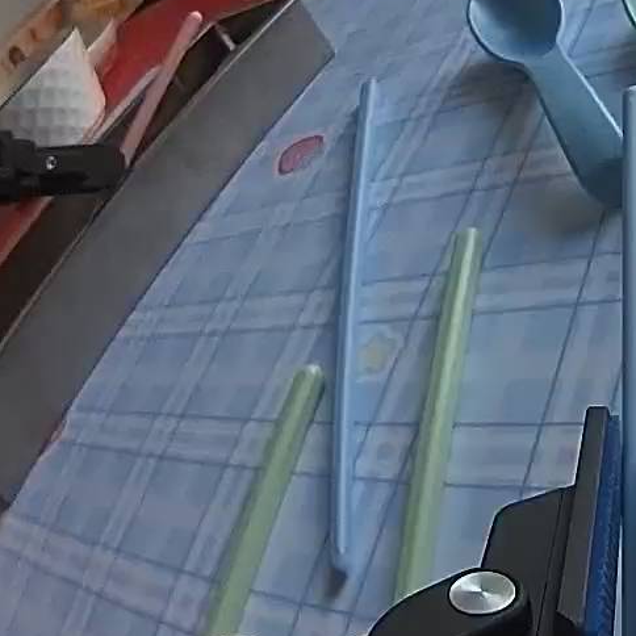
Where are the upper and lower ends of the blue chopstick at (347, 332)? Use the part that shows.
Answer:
(371, 78) and (342, 587)
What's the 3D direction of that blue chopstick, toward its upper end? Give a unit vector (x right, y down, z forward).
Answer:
(0.08, -0.69, 0.72)
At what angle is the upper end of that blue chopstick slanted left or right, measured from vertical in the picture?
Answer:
right by 3 degrees
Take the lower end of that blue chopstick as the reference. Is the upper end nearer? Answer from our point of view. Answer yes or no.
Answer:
no
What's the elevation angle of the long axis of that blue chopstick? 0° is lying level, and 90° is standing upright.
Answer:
0 degrees
